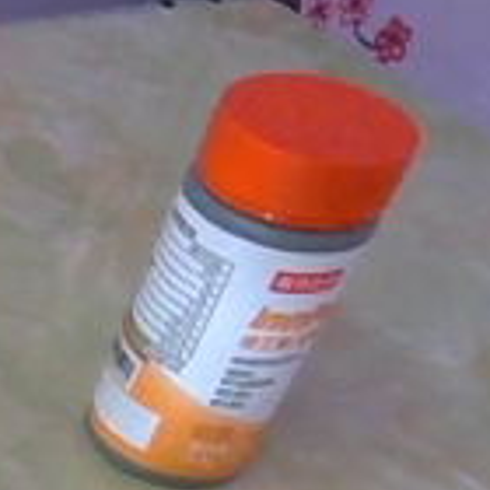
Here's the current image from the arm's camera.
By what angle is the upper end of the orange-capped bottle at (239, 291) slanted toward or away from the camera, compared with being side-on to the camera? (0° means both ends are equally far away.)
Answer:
25 degrees toward
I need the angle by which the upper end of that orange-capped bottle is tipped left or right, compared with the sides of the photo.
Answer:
26 degrees right
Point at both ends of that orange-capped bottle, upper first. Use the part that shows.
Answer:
(342, 80) and (150, 478)
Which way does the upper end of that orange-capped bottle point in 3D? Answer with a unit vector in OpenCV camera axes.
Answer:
x=0.33, y=-0.86, z=-0.39
